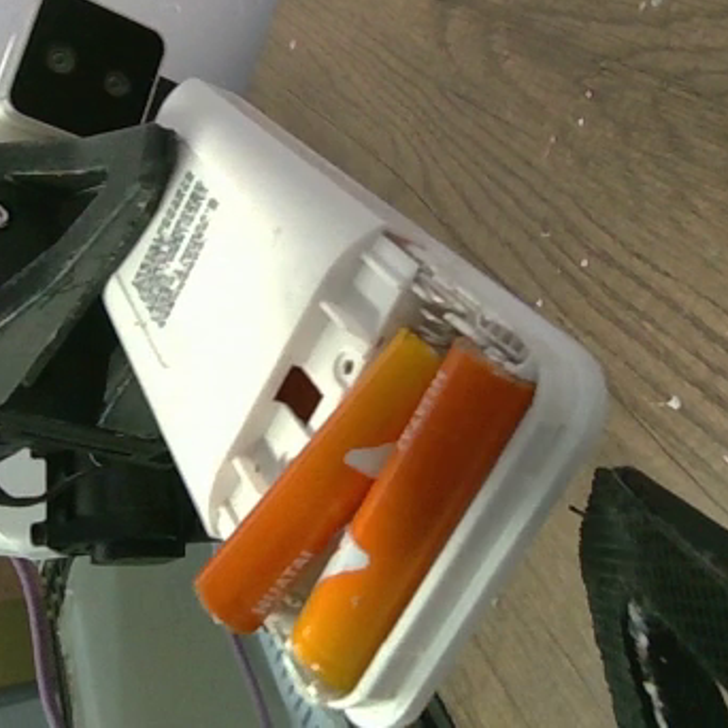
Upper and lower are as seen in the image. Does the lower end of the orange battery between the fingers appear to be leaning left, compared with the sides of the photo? Yep
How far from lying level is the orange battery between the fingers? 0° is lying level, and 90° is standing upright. 26 deg
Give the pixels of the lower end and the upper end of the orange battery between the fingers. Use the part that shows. column 219, row 621 and column 425, row 343
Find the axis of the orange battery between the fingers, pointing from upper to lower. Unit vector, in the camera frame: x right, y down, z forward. x=-0.60, y=0.80, z=0.07
